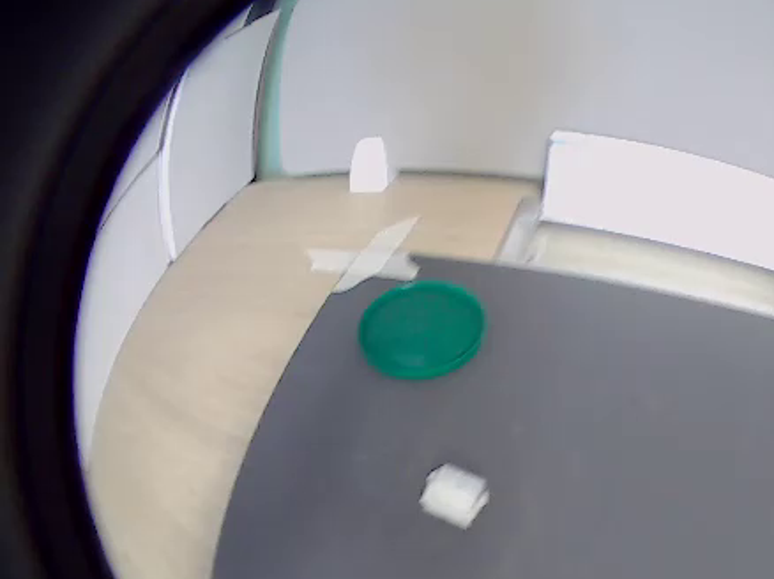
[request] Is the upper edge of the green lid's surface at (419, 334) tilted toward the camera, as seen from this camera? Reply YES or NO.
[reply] NO
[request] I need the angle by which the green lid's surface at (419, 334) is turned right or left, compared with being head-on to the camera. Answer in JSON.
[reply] {"direction": "left", "degrees": 11}
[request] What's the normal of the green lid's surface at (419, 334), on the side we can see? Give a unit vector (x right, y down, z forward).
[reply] [-0.17, -0.76, -0.62]
